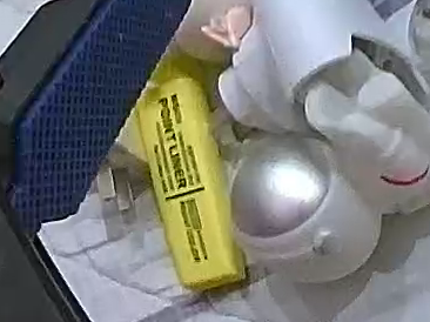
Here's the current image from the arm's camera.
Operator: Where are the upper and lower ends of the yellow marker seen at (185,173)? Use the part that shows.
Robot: (165,54) and (212,289)
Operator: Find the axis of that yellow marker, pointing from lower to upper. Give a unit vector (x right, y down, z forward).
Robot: [-0.15, -0.91, 0.38]
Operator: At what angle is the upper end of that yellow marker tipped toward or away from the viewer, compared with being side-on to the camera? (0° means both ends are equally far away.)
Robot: 22 degrees away from the viewer
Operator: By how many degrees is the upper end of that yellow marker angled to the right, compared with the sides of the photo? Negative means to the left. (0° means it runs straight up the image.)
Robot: -11
